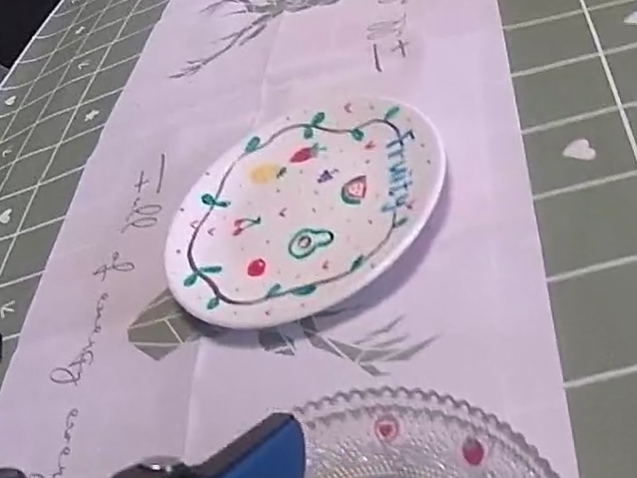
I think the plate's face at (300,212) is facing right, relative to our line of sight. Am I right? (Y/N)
N
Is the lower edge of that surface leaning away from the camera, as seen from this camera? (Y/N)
N
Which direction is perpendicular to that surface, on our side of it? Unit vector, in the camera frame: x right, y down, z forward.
(-0.41, -0.65, -0.65)
